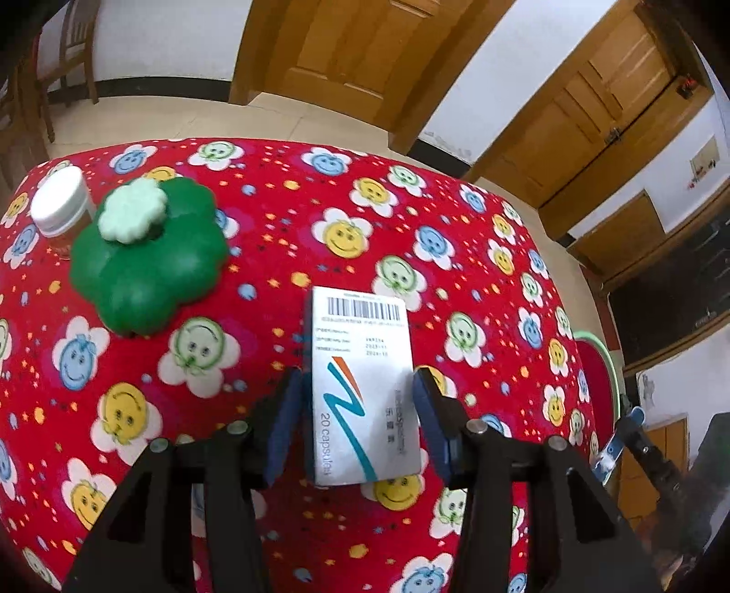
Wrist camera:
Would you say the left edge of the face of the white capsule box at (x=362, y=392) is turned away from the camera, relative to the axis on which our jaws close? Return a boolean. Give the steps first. Normal (right, down, forward): (0.37, -0.44, -0.82)
Line between the fingertips: (1.00, 0.01, 0.02)
Result: False
